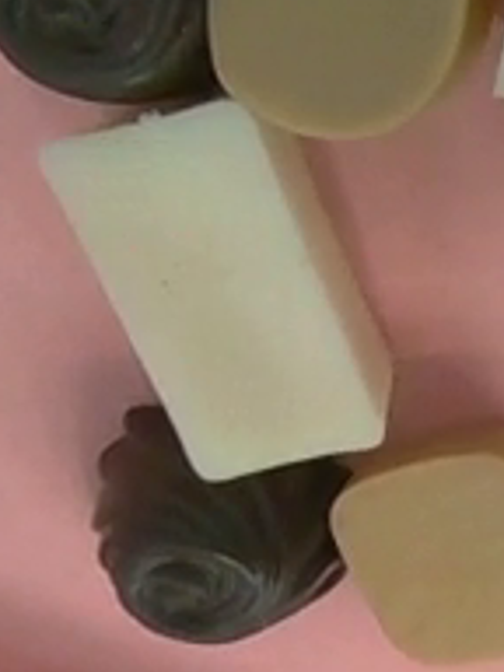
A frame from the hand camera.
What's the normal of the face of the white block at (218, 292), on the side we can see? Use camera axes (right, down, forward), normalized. [-0.24, 0.41, -0.88]
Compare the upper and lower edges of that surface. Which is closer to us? the upper edge
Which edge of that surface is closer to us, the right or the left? the right edge
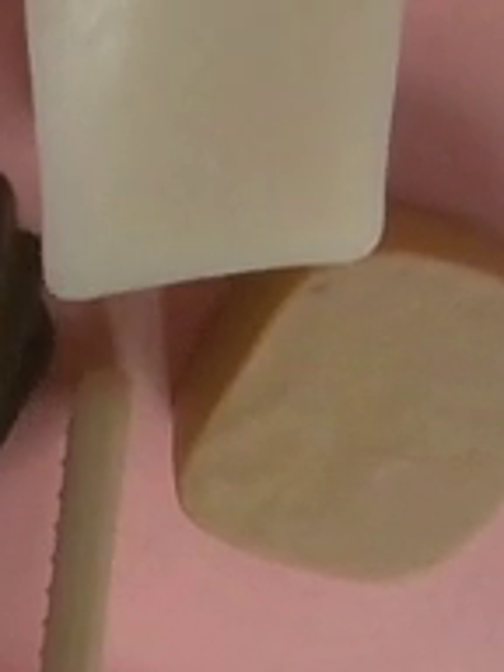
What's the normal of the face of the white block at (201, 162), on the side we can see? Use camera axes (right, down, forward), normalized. [0.18, 0.54, -0.82]
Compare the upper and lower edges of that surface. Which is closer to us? the upper edge
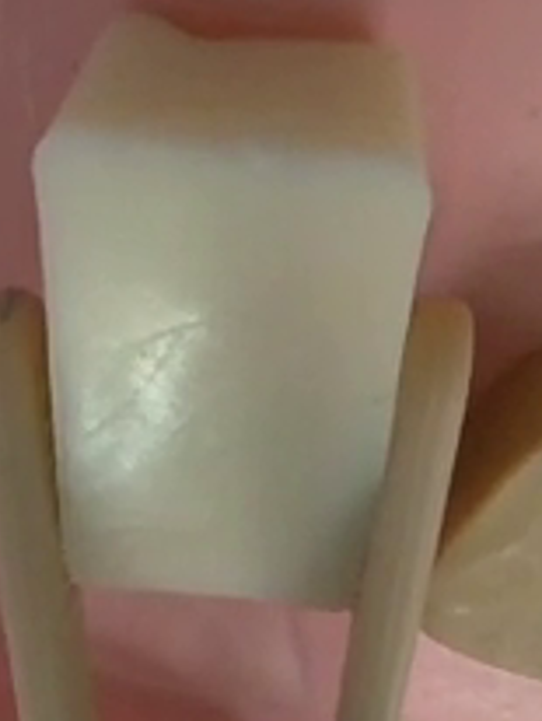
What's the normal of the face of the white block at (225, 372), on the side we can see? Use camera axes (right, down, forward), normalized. [-0.08, 0.52, -0.85]
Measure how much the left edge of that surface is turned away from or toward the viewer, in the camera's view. 7° away from the viewer
